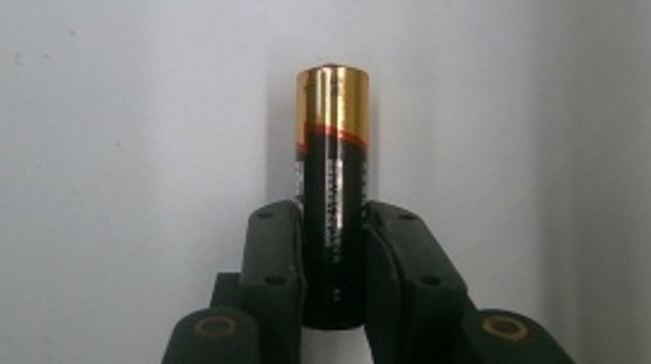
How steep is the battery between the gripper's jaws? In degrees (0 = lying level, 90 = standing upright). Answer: 1°.
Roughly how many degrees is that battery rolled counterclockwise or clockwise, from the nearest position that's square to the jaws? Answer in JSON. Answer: {"direction": "none", "degrees": 0}
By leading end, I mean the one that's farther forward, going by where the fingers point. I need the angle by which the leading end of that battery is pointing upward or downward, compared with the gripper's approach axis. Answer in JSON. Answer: {"direction": "up", "degrees": 75}
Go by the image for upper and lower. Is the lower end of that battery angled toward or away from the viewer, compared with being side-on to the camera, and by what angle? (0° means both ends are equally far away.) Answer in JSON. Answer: {"direction": "toward", "degrees": 1}
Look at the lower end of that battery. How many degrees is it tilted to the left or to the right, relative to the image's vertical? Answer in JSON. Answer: {"direction": "left", "degrees": 1}
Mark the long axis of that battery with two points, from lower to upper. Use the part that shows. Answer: (x=332, y=329) and (x=335, y=65)
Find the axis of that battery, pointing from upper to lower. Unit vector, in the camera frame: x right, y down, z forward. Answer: (-0.01, 1.00, -0.05)
